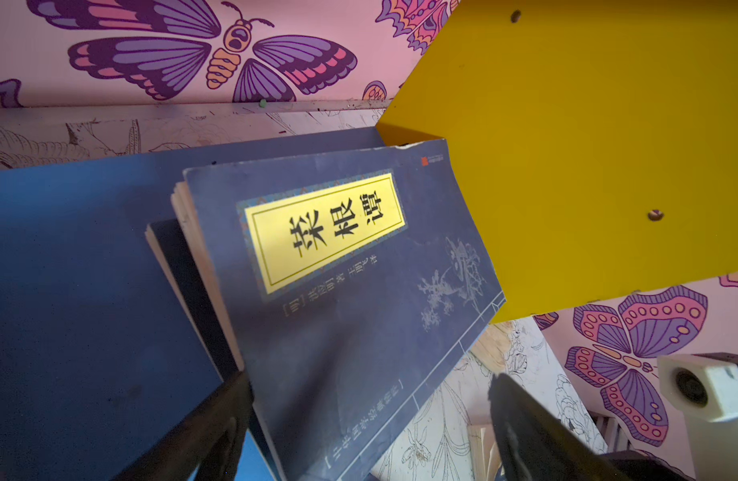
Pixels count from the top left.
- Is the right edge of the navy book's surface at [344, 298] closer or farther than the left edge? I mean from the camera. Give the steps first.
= Normal (right, down, forward): [0.64, -0.22, -0.74]
Result: Farther
